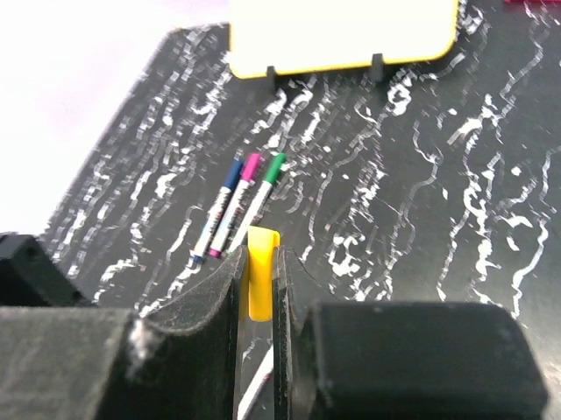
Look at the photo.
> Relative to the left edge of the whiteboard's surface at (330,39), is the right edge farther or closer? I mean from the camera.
Closer
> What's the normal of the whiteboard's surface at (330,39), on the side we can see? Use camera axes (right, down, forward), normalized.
[-0.54, 0.06, -0.84]
